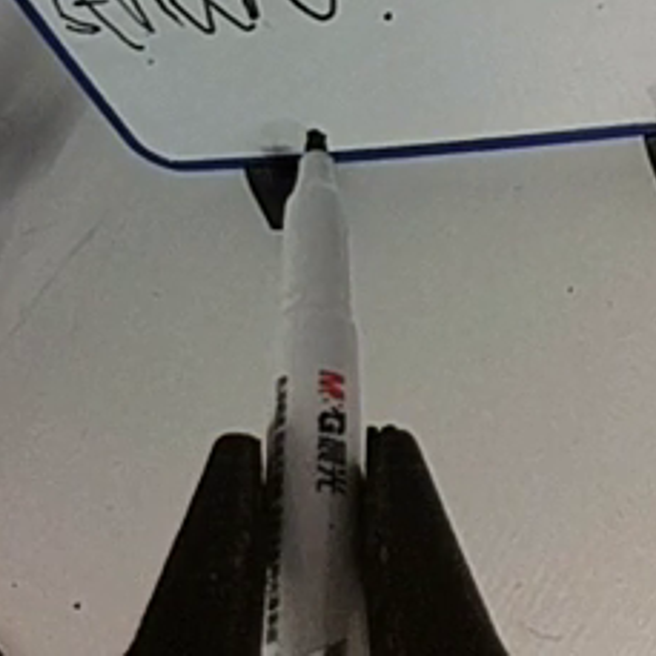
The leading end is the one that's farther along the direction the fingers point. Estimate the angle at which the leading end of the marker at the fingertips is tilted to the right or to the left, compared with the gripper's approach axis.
0°.

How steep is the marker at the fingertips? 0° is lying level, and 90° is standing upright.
25°.

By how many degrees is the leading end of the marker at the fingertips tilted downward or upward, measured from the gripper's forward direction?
0°.

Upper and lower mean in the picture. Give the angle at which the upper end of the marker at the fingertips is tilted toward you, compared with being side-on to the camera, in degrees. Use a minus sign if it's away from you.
-43

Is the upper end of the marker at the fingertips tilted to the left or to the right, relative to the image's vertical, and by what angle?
0°.

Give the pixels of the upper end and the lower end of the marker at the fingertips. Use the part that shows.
(319,133) and (316,655)

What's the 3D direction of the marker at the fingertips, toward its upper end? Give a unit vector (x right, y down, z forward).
x=0.00, y=-0.73, z=0.69

